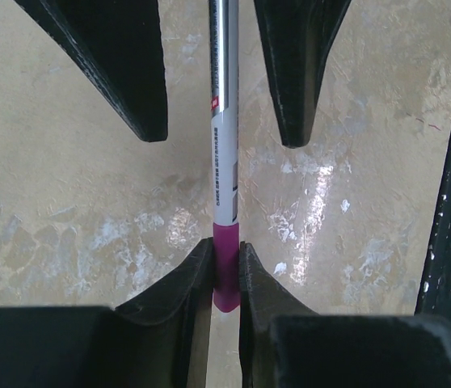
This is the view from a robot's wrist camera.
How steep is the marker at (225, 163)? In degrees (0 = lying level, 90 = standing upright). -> 25 deg
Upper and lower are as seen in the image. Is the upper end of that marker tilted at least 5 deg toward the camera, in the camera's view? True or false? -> true
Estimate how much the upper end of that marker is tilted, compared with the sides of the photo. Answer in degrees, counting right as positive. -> -1
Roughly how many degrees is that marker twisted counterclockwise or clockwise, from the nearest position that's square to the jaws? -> 1 deg counterclockwise
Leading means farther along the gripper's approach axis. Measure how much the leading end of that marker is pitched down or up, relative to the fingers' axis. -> 59 deg up
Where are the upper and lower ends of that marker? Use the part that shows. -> (222, 0) and (228, 311)
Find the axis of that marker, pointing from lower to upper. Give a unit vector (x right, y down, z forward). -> x=-0.02, y=-0.96, z=-0.29
